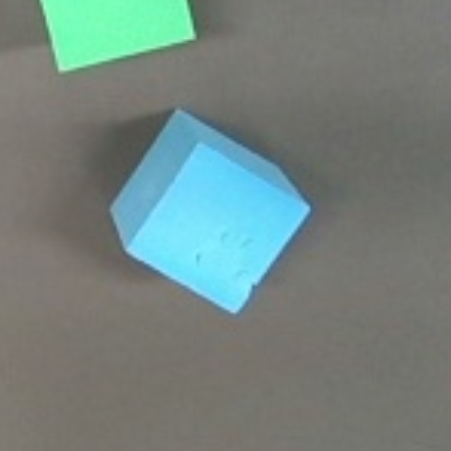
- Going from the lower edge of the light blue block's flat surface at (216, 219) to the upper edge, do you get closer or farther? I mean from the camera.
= closer
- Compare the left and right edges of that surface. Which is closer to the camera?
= the left edge
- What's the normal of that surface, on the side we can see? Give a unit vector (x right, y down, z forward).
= x=0.19, y=0.34, z=-0.92
